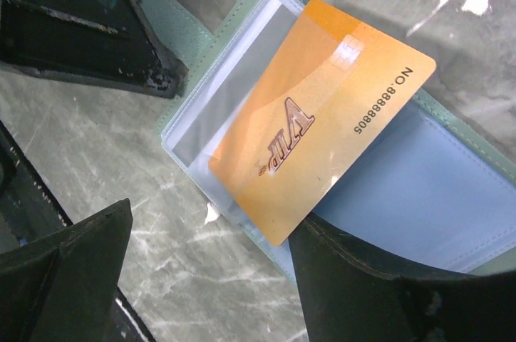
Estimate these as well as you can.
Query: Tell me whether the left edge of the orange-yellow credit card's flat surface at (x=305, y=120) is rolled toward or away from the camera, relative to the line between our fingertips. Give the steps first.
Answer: Normal (right, down, forward): x=-0.56, y=0.01, z=-0.83
Line between the fingertips: x=0.99, y=0.00, z=0.12
Result: Away.
